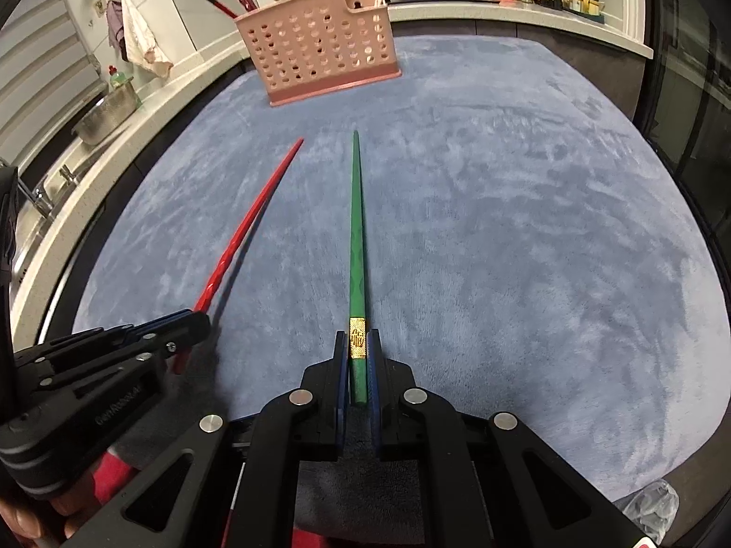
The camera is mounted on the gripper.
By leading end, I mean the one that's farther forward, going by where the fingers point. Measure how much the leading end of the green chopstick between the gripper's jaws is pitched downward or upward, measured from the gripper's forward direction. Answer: 35 degrees up
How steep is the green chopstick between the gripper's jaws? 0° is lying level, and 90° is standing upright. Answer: 7 degrees
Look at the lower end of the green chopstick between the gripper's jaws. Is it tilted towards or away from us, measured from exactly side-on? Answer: towards
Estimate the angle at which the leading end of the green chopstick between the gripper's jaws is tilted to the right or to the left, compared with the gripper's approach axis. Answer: 1 degree left
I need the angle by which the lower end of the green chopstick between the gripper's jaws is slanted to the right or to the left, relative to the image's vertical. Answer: 1 degree right
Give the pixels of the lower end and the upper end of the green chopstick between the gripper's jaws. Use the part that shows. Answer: (359, 405) and (355, 130)
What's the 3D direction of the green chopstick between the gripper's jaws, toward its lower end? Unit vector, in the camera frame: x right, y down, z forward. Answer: [0.03, 0.78, -0.63]
